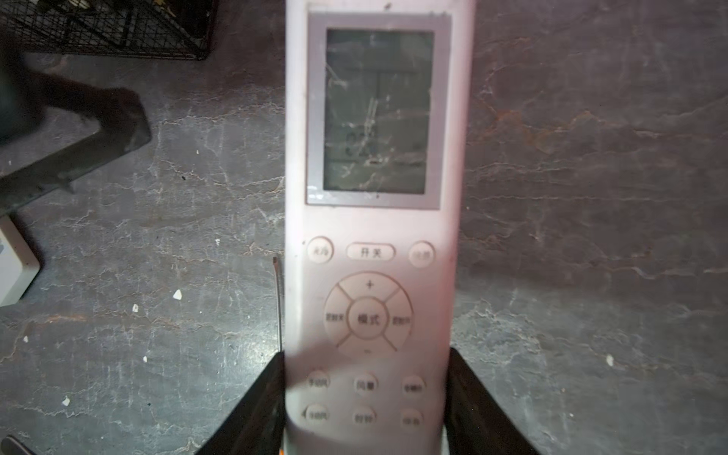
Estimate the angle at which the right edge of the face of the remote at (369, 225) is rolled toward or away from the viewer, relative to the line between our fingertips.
2 degrees toward the viewer.
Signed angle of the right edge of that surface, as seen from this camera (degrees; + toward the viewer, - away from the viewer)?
-1
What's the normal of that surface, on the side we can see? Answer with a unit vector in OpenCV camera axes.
(-0.01, 0.12, -0.99)
